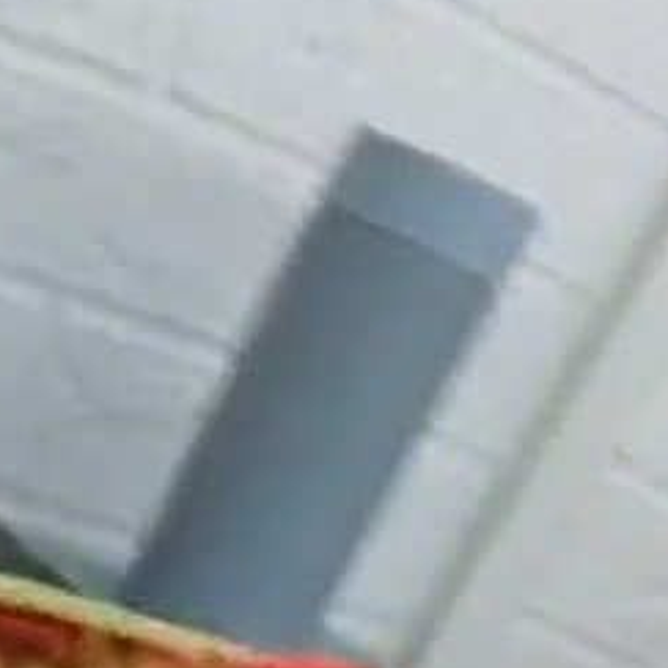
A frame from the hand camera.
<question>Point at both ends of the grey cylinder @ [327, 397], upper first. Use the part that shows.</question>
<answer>[449, 160] and [209, 639]</answer>
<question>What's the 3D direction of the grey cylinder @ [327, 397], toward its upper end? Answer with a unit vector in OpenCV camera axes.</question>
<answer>[0.43, -0.90, -0.07]</answer>
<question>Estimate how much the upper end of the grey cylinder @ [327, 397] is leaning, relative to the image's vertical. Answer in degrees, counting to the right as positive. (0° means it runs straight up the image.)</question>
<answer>27</answer>
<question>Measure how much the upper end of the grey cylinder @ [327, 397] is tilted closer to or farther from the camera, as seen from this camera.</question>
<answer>closer to the camera by 6 deg</answer>
